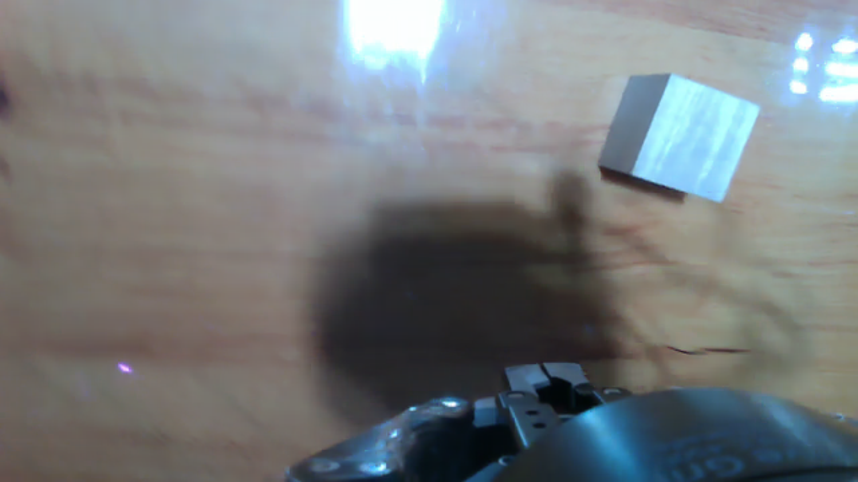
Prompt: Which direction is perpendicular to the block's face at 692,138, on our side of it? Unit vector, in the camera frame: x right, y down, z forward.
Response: [0.05, 0.22, -0.97]

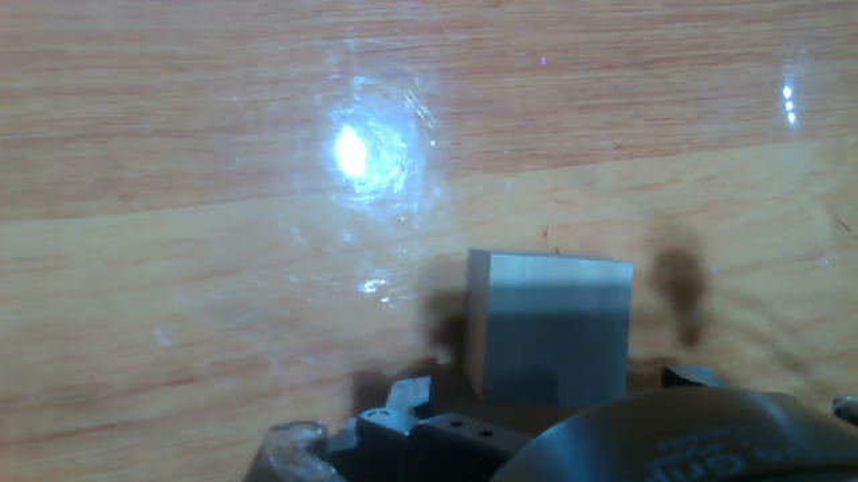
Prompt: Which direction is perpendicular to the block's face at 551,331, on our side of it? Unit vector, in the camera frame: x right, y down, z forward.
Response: [0.05, 0.02, -1.00]

